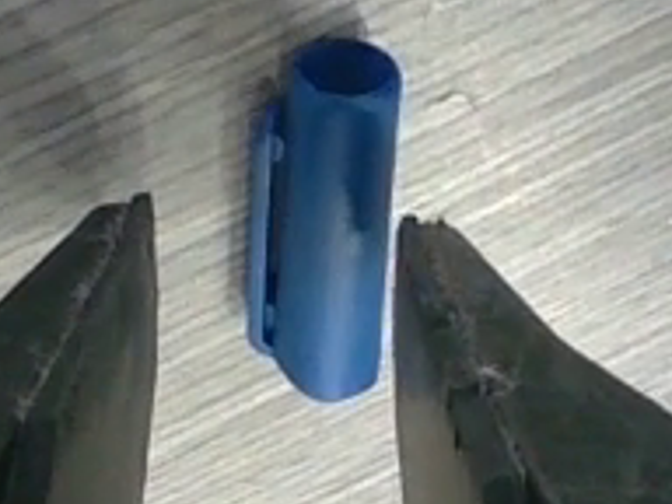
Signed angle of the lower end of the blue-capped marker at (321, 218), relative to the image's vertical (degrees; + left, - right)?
0
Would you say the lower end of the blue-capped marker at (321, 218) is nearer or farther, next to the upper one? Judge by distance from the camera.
farther
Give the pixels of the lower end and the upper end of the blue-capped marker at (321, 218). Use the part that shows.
(320, 400) and (323, 39)
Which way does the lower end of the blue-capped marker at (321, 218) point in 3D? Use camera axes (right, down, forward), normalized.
[-0.01, 0.78, 0.63]
